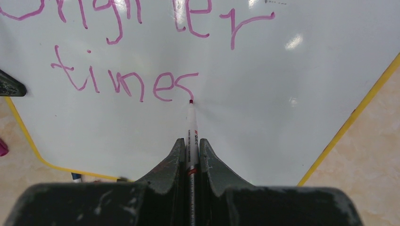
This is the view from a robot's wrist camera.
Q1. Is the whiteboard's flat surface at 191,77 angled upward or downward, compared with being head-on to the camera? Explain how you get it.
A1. Normal (right, down, forward): [-0.11, 0.61, -0.78]
Result: down

